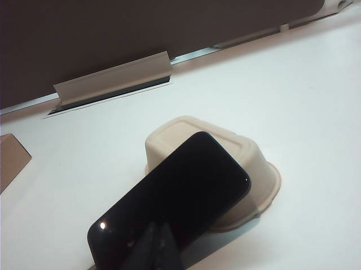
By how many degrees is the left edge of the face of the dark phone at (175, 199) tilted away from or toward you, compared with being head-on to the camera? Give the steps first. Normal (right, down, forward): [-0.41, -0.44, -0.80]
Result: Away from me by 26 degrees.
